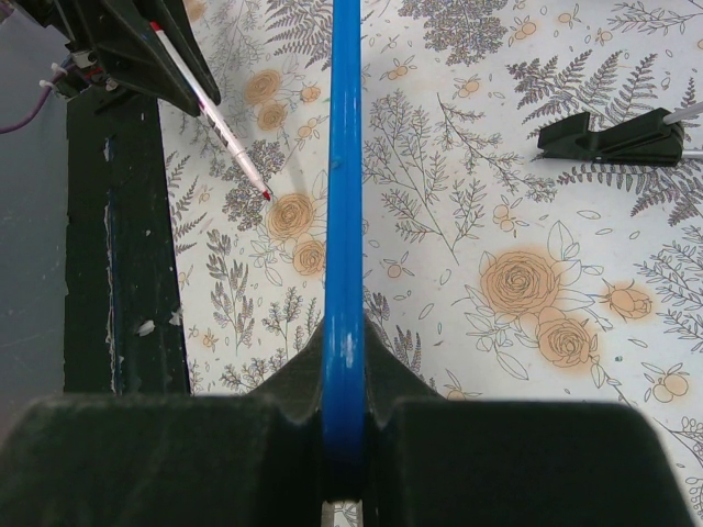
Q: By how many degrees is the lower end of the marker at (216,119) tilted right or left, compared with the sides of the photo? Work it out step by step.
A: Ends: lower (269,201); upper (152,21)
Result: 33 degrees right.
